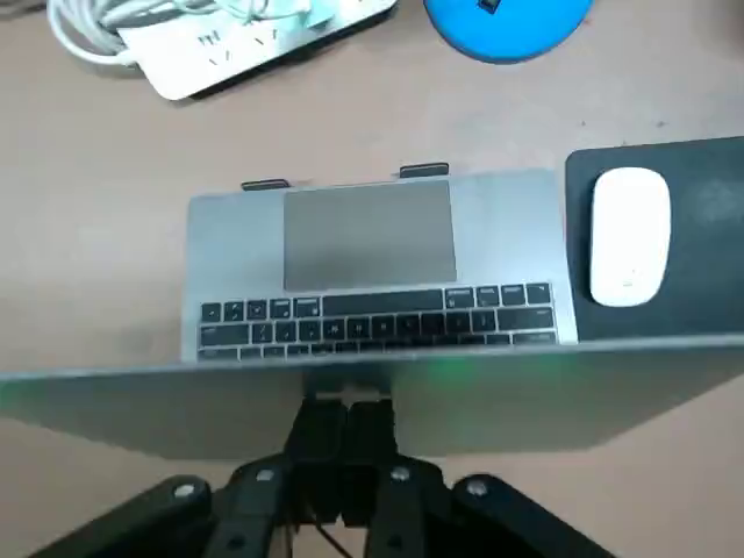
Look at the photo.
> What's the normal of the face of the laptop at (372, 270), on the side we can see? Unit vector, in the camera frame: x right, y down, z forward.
x=-0.11, y=-0.16, z=-0.98
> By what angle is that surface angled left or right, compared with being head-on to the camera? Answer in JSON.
{"direction": "left", "degrees": 7}
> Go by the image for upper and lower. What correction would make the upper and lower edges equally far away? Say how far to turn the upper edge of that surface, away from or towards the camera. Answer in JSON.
{"turn": "towards", "degrees": 10}
